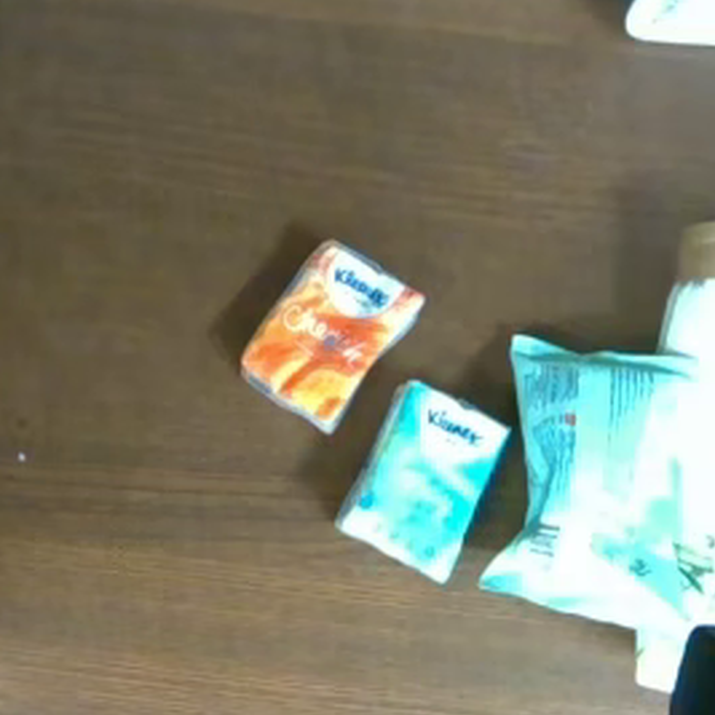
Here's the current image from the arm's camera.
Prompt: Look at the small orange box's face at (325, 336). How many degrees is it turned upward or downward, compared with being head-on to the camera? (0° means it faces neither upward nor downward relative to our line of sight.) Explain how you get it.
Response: Normal (right, down, forward): x=0.06, y=-0.26, z=-0.96
Result: Upward by 17 deg.

